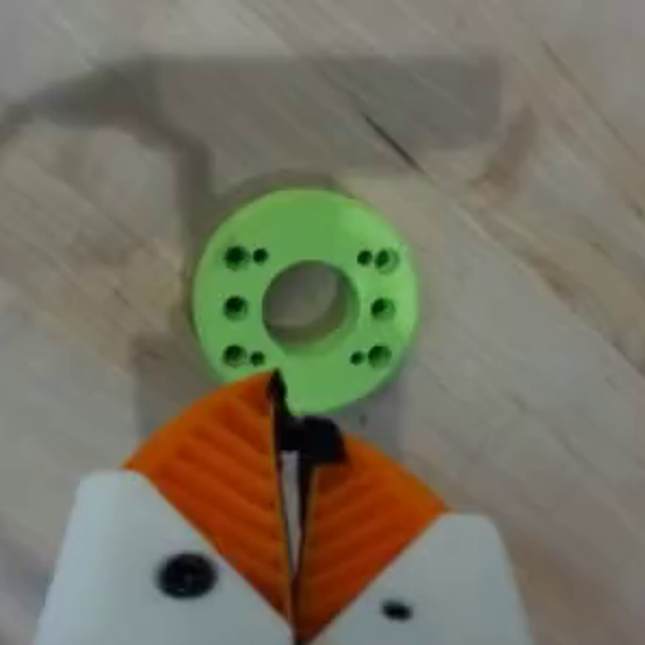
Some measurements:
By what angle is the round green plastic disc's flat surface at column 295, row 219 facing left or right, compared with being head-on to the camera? right by 9 deg
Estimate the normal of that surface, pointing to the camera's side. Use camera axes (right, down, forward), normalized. x=0.19, y=0.24, z=-0.95
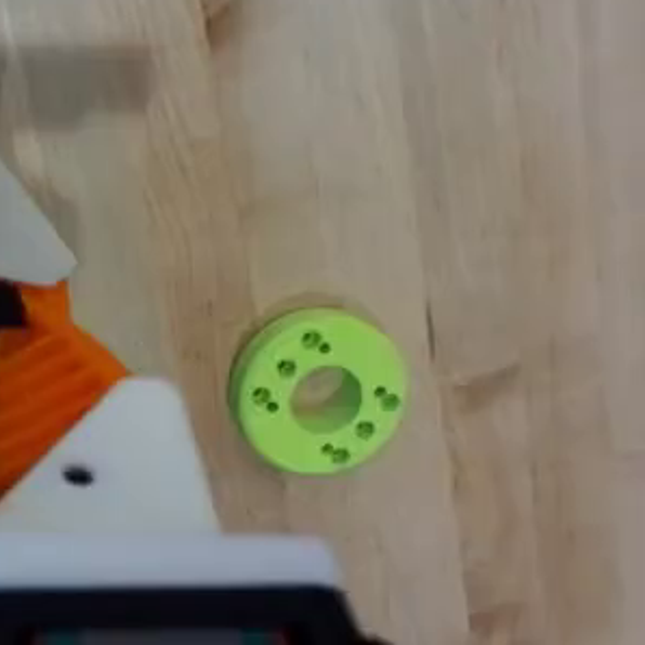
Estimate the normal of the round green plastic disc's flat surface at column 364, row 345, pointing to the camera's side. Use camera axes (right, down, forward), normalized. x=0.43, y=0.28, z=-0.86
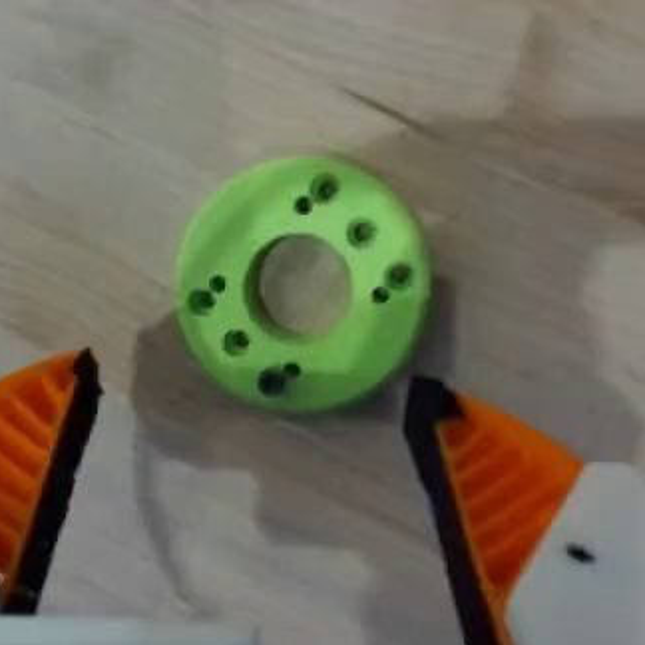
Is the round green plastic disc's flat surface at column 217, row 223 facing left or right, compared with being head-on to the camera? left
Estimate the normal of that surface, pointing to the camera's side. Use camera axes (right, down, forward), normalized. x=-0.11, y=0.15, z=-0.98
